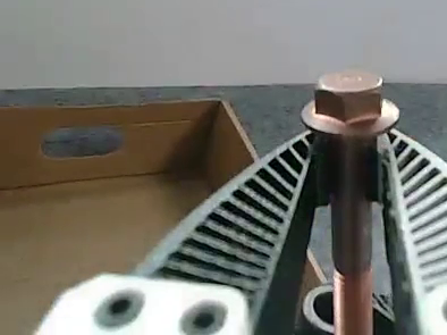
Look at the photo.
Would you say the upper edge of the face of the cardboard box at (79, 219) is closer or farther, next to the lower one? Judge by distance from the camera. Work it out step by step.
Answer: Normal (right, down, forward): (0.19, -0.73, -0.65)
Result: Farther.
